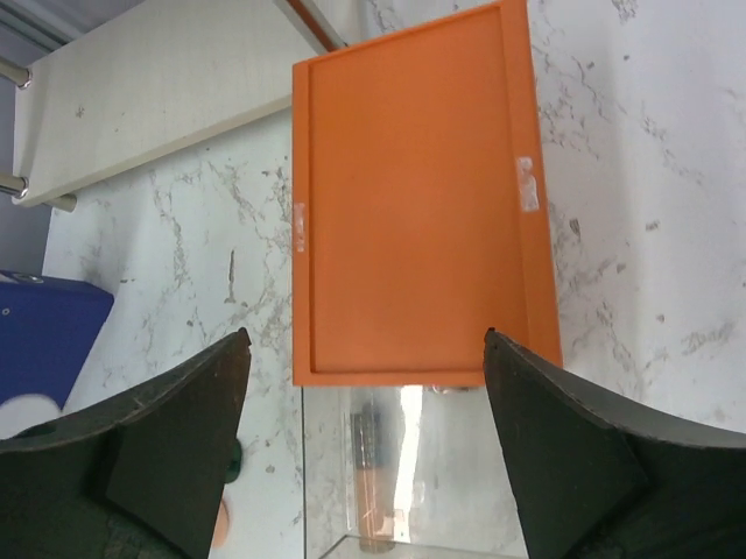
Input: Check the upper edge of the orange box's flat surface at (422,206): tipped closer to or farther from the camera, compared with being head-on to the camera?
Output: Farther from the camera
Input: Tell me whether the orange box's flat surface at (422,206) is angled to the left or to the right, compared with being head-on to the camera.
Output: To the left
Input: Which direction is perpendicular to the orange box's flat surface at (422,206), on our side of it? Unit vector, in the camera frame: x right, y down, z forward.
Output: x=-0.39, y=-0.14, z=-0.91
